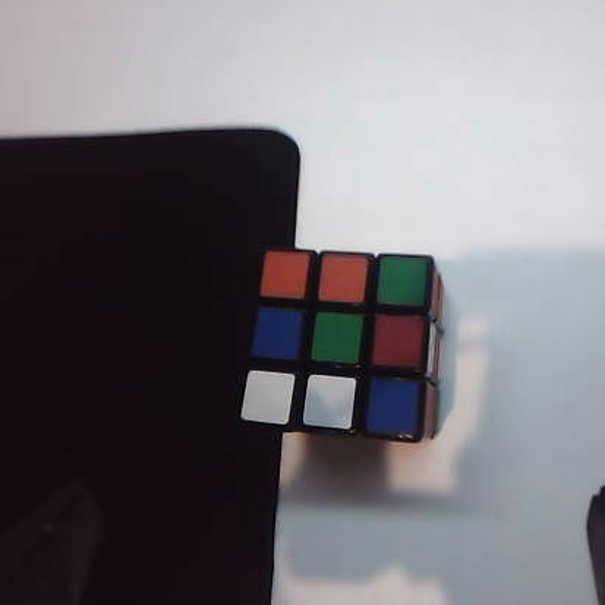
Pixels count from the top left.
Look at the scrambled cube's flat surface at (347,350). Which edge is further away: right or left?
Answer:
left
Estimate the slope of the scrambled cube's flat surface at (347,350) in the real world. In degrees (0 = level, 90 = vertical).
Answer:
0 deg
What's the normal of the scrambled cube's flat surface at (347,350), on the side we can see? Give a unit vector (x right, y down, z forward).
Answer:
x=-0.27, y=-0.19, z=-0.94
